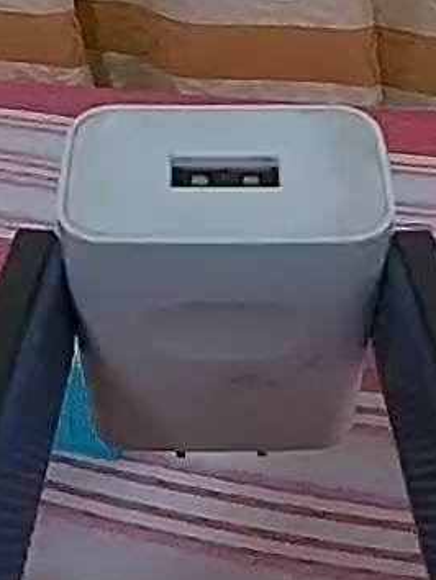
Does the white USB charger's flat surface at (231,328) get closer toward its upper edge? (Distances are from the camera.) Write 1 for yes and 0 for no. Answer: 1
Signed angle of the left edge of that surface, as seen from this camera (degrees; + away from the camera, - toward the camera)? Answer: -1
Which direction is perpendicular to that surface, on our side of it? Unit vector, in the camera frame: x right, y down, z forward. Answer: [0.00, 0.68, -0.73]
